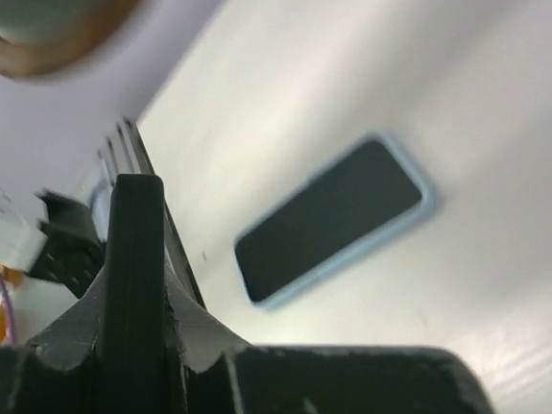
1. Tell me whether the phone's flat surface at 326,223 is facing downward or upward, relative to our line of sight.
up
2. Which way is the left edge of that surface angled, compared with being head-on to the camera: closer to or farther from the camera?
farther
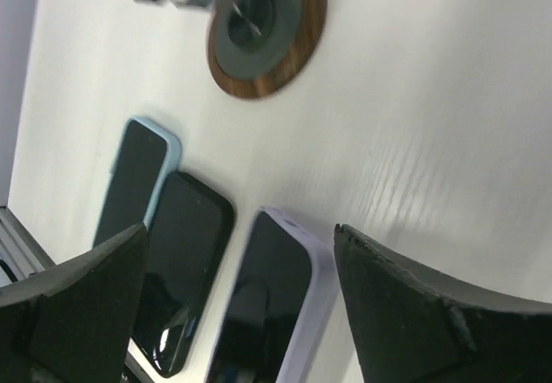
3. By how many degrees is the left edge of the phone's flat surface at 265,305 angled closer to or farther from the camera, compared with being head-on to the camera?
39° farther
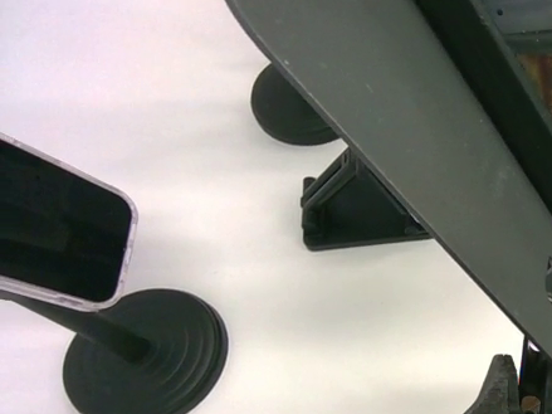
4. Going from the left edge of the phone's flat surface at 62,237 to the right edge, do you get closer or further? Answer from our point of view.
further
